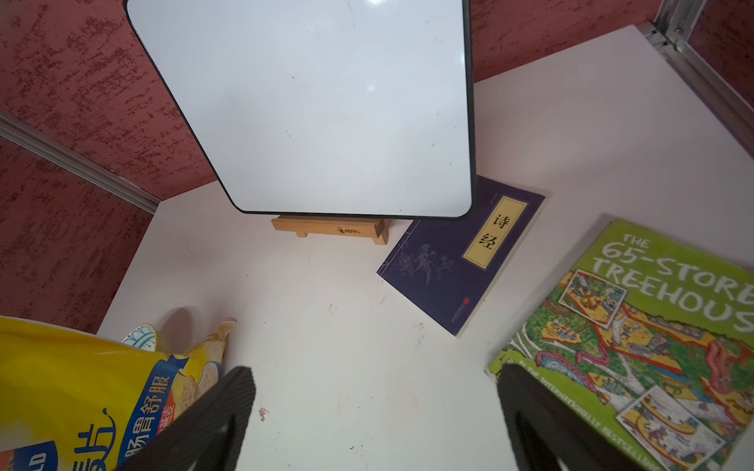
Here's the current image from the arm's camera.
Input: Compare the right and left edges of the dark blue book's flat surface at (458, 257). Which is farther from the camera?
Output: The left edge.
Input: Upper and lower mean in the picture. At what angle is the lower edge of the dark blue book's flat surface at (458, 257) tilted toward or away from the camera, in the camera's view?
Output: Toward the camera by 24 degrees.
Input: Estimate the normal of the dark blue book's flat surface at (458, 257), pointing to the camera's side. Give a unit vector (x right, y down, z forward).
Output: (-0.43, -0.47, -0.77)
